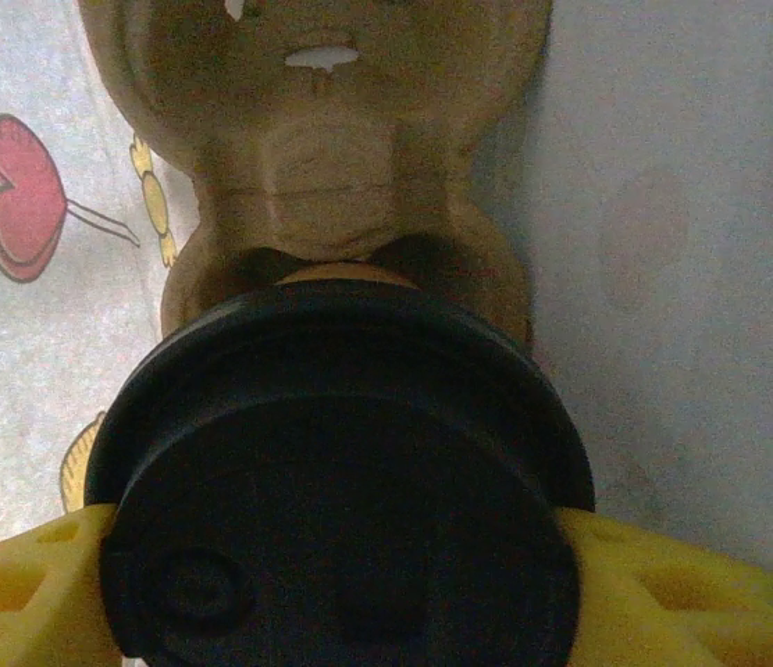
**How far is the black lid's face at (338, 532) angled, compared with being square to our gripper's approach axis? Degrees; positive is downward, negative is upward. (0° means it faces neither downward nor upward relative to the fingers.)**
-7

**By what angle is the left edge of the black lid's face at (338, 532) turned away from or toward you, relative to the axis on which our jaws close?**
1 degree away

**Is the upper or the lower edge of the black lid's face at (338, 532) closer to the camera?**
upper

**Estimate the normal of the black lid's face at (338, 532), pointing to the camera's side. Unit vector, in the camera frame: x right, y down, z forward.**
x=0.07, y=0.31, z=-0.95

